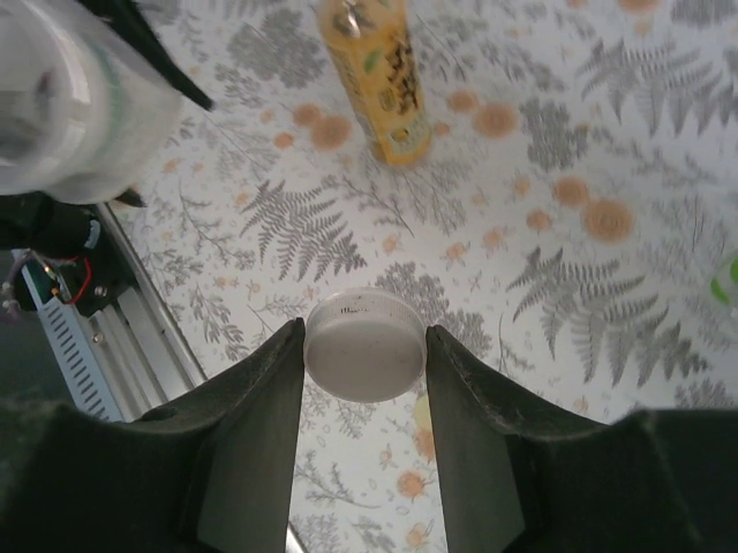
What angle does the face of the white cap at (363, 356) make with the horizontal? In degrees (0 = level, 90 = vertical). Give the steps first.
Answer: Normal (right, down, forward): (0.00, 0.55, -0.84)
Up: (-0.25, -0.32, -0.91)
Result: 54°
